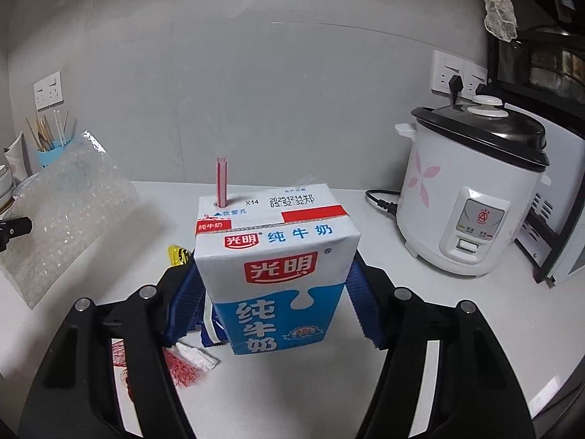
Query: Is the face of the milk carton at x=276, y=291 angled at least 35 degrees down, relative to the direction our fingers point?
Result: No.
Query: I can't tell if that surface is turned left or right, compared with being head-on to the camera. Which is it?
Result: Right.
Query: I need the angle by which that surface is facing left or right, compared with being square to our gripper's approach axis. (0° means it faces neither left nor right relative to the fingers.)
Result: 12 degrees right.
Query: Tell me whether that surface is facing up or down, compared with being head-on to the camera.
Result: Down.
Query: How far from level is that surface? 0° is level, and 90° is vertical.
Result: 88 degrees.
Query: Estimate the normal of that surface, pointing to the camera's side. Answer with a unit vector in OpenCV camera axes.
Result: x=0.25, y=0.61, z=-0.75
